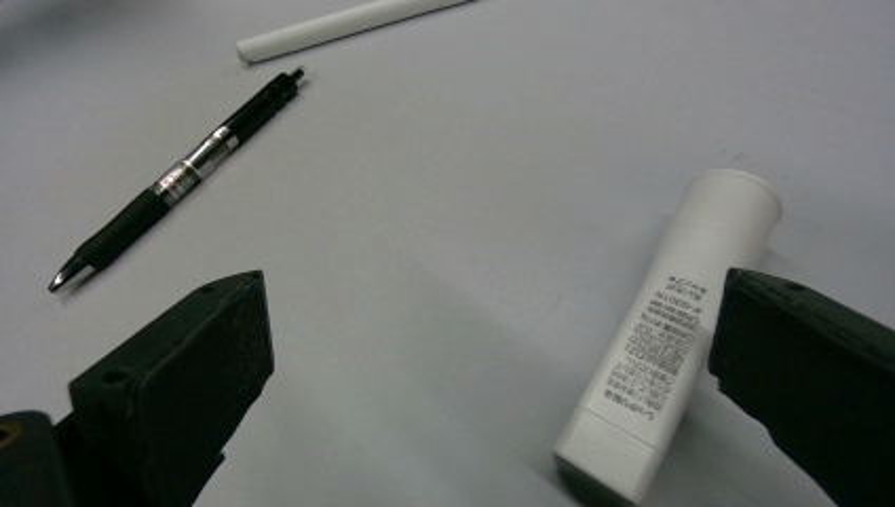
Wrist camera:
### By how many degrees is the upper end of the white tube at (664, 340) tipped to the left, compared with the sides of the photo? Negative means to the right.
-24

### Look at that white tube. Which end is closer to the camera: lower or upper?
The lower end

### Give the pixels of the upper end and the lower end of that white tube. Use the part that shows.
(739, 170) and (589, 506)

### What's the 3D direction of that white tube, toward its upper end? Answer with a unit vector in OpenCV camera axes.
(0.54, -0.76, 0.35)

